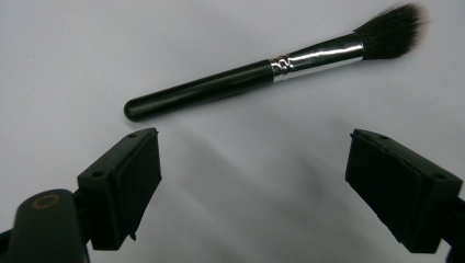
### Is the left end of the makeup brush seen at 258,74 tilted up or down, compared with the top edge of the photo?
down

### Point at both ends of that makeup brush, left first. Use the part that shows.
125,113 and 423,26

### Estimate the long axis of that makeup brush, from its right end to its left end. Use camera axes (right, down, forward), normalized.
(-0.96, 0.28, -0.01)

